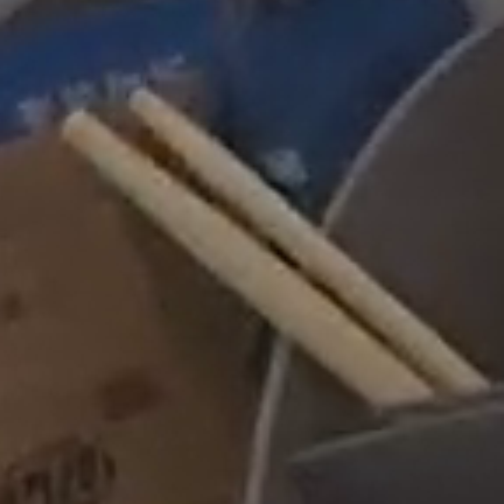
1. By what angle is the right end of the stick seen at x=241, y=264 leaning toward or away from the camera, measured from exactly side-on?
4° toward
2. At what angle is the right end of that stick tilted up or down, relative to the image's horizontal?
39° down
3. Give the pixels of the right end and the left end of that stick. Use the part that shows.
x=419, y=408 and x=64, y=119
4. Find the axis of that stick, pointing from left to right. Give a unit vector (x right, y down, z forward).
(0.78, 0.63, -0.06)
